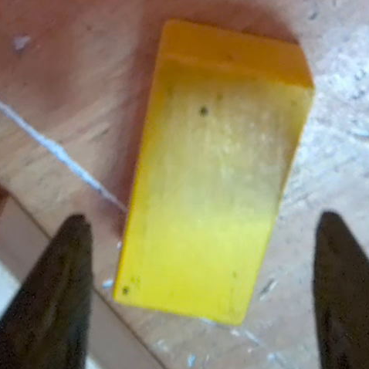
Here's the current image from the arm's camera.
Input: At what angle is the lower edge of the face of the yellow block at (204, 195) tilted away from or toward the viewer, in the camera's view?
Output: away from the viewer by 43°
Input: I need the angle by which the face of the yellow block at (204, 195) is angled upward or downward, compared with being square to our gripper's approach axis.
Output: upward by 8°
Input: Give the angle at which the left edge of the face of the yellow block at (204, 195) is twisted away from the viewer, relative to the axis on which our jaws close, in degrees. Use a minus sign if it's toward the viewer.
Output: -1
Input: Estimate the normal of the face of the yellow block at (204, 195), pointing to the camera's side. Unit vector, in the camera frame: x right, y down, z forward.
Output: x=0.00, y=0.66, z=-0.75
